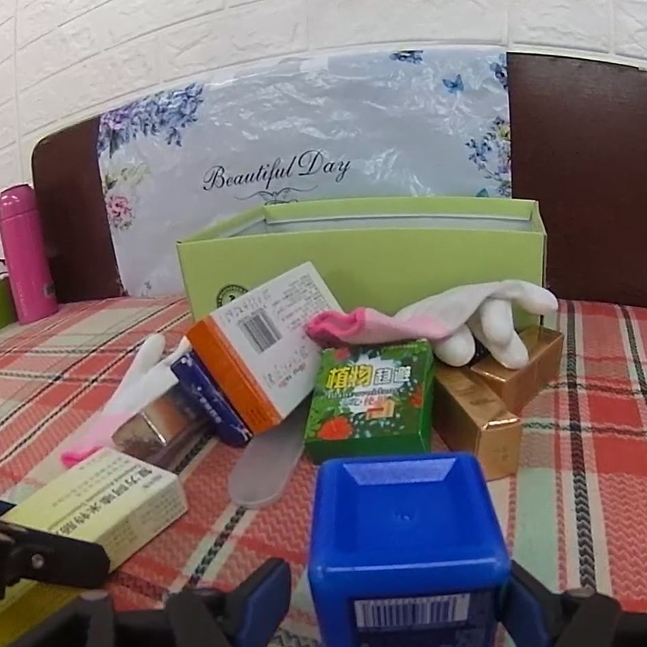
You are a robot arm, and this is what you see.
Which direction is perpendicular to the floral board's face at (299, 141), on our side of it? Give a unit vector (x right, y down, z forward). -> (-0.35, 0.32, -0.88)
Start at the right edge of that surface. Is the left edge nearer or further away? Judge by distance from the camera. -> Further away.
